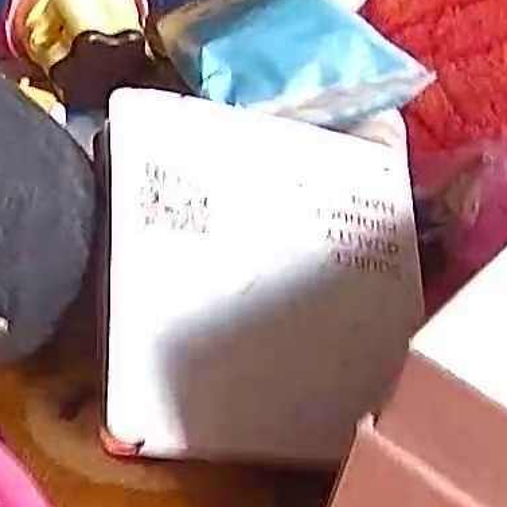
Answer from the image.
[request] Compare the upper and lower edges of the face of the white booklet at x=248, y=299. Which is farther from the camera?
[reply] upper
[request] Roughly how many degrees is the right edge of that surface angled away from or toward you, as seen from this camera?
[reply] 27 deg away
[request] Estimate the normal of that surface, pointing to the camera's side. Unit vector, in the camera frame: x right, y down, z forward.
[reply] x=0.43, y=-0.35, z=-0.83
